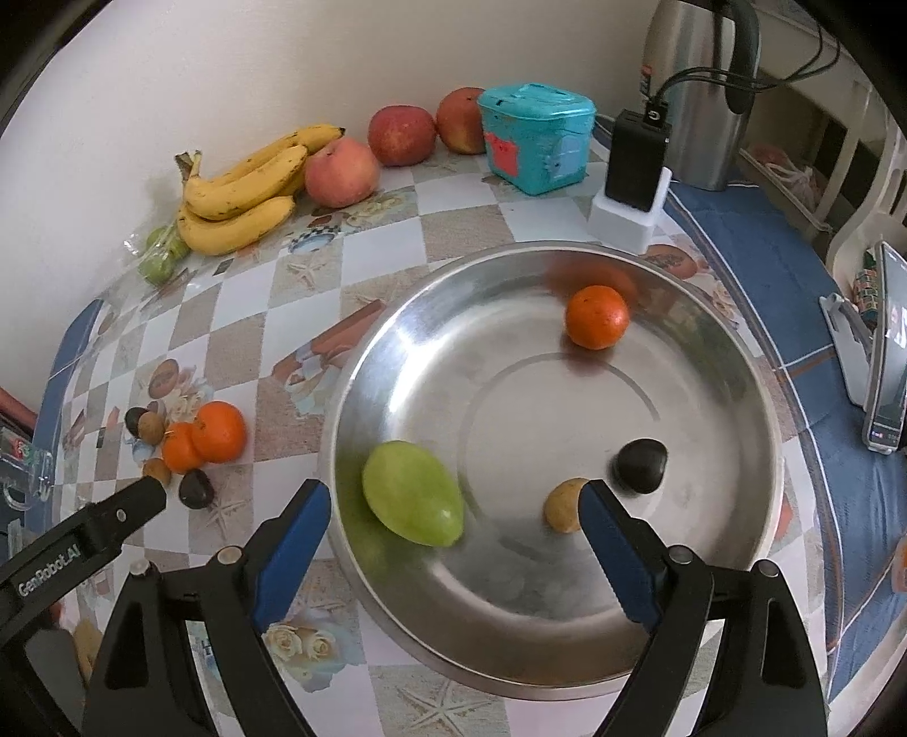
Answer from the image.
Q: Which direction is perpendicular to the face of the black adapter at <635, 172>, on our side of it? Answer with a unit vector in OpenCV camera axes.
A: (-0.49, 0.81, -0.32)
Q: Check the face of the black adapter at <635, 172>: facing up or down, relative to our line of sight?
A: Down
